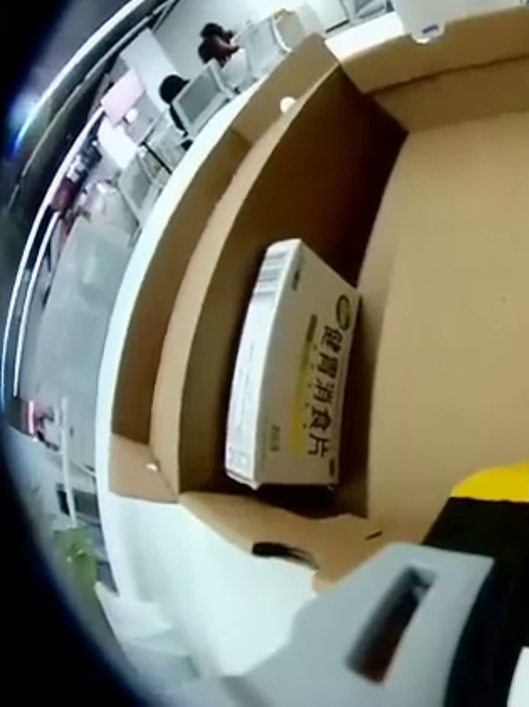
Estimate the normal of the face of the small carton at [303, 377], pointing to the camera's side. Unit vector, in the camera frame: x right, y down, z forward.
x=0.62, y=0.02, z=-0.79
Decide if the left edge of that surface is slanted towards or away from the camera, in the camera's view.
Towards
